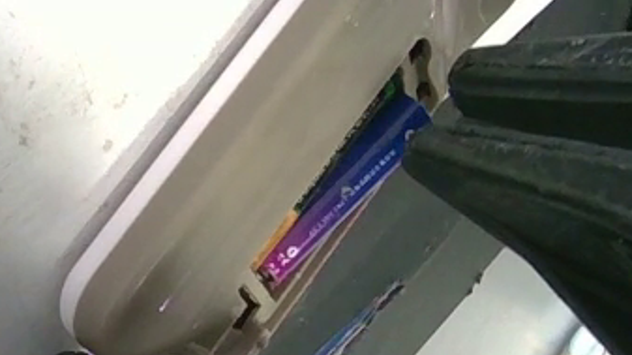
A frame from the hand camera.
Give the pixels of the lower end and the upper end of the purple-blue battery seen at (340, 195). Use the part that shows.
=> (267, 284) and (417, 101)
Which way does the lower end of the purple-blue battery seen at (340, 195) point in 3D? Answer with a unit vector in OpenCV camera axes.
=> x=-0.62, y=0.76, z=-0.21
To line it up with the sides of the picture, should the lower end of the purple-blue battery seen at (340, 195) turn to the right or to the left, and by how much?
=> turn it 39° to the right
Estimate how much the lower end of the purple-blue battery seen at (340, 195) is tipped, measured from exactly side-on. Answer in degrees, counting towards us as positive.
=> 13
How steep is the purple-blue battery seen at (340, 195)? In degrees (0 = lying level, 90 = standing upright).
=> 5°
